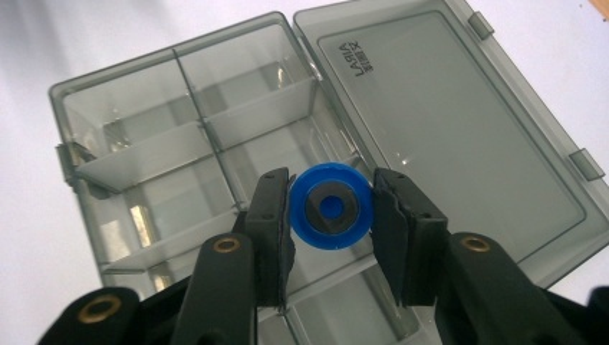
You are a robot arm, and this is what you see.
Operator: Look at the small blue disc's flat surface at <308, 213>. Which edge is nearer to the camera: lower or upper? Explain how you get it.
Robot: Normal (right, down, forward): x=-0.05, y=0.11, z=-0.99
Result: The upper edge.
